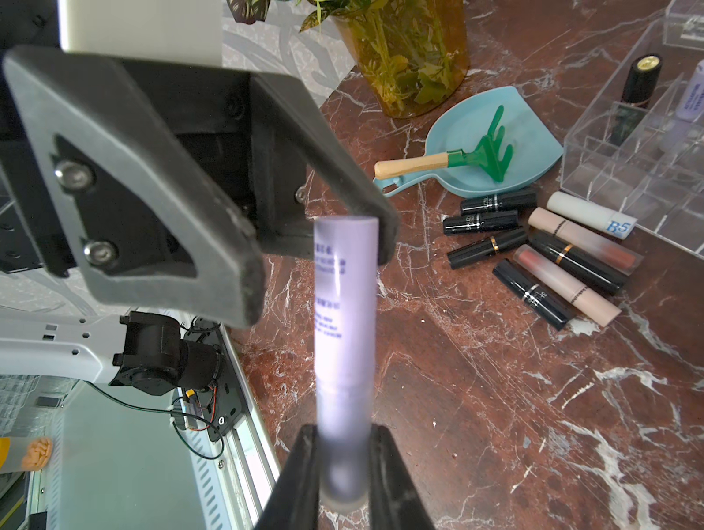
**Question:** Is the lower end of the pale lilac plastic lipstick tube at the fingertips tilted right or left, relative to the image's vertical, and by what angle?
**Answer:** 1 degree left

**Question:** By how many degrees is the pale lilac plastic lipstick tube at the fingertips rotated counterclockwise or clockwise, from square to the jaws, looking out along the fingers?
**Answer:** 0 degrees

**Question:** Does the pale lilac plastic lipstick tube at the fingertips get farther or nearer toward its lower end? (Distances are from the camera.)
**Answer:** farther

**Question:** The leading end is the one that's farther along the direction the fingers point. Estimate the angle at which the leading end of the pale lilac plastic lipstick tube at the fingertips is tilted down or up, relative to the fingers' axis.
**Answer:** 75 degrees up

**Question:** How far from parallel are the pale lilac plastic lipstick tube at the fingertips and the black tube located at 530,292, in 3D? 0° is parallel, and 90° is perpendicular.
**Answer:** 60 degrees

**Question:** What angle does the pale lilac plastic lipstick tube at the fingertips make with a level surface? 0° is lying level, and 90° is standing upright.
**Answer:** 31 degrees

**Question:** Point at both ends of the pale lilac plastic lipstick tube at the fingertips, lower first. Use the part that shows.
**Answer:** 342,511 and 345,216

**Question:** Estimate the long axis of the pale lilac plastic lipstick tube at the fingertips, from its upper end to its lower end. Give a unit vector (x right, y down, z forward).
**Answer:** x=-0.01, y=0.98, z=0.19

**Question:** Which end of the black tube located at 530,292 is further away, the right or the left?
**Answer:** the left end

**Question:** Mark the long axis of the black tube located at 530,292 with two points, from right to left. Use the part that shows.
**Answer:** 567,323 and 498,264

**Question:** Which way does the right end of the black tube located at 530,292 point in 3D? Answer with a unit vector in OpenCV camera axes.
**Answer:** x=0.50, y=0.63, z=-0.60

